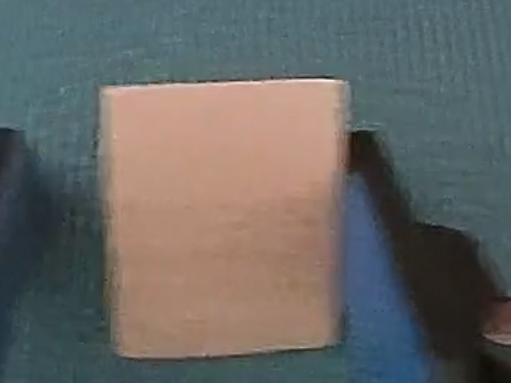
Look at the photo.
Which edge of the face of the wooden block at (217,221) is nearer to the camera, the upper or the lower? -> upper
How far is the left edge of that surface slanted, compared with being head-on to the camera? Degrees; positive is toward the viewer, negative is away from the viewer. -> 2
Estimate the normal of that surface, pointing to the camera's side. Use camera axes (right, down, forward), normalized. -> (0.07, 0.37, -0.93)
